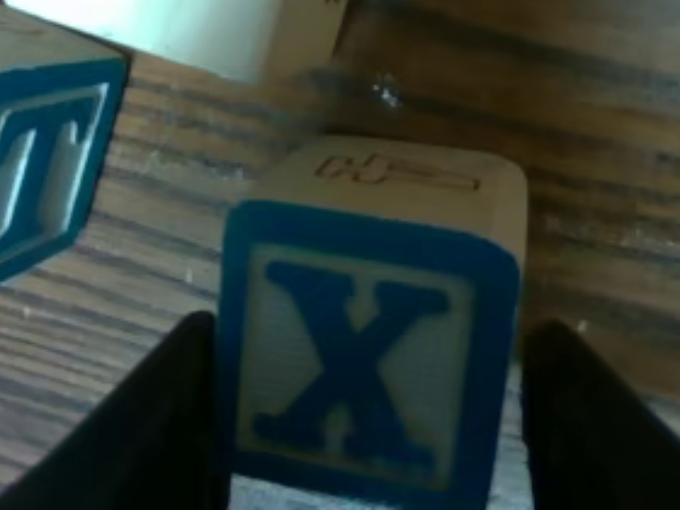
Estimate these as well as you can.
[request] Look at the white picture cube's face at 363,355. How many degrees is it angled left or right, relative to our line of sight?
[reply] left by 14 degrees
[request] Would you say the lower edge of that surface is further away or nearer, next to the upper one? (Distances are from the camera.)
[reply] further away
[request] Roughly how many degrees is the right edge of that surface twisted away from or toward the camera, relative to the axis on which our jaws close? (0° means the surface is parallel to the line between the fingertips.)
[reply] toward by 9 degrees
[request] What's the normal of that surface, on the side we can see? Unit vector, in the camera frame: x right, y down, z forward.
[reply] (-0.24, 0.35, -0.91)
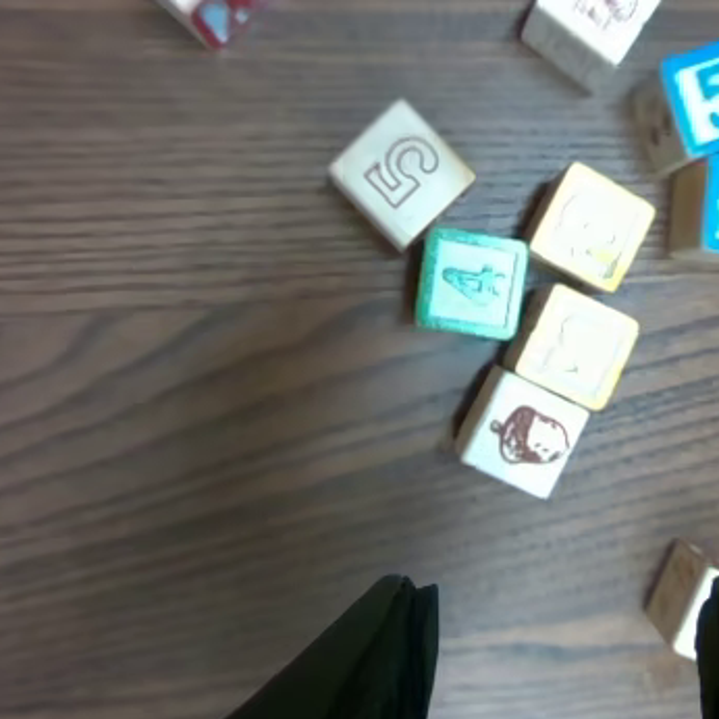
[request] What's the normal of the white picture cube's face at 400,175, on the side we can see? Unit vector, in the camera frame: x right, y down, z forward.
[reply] (-0.06, 0.08, -1.00)
